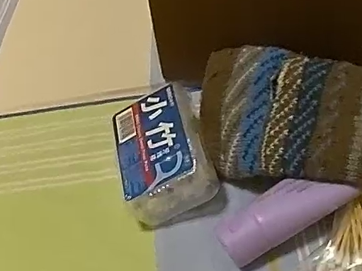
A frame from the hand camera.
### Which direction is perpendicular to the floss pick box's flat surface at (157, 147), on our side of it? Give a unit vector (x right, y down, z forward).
(-0.45, -0.54, -0.71)

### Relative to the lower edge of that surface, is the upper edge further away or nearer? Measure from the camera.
Further away

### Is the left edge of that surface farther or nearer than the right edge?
Farther

